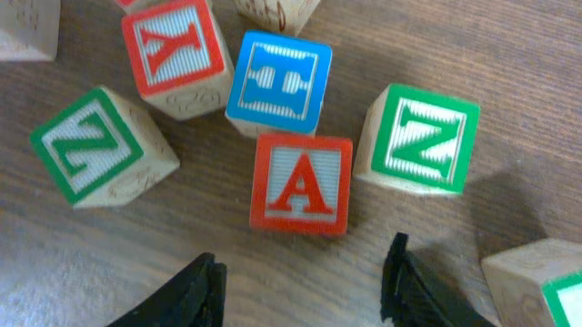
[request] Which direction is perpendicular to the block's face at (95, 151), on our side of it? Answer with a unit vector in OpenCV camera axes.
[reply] [0.00, -0.09, -1.00]
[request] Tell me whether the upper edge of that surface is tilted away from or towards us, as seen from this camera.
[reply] away
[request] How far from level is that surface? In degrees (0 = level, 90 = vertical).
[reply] 1°
